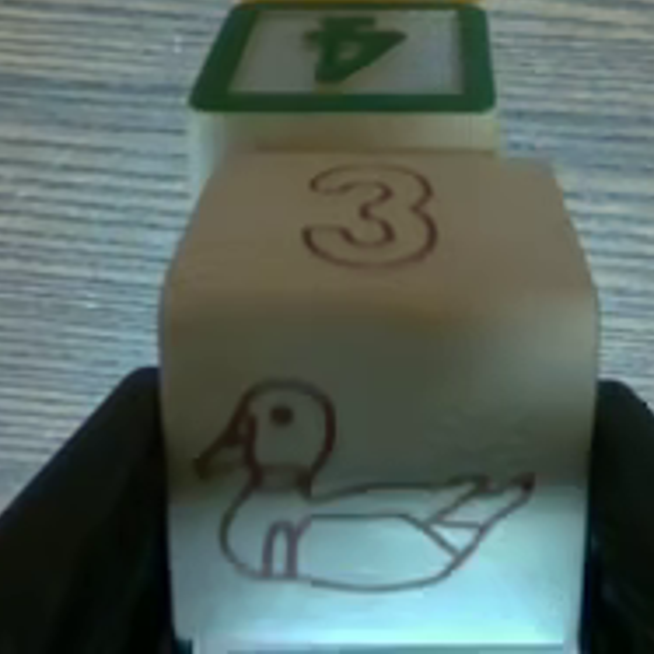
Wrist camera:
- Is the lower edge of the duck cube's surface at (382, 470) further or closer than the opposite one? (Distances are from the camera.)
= further
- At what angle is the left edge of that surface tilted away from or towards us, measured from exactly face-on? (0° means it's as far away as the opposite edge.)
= 0 degrees
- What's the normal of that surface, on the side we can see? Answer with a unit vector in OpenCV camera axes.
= x=-0.05, y=0.42, z=-0.91
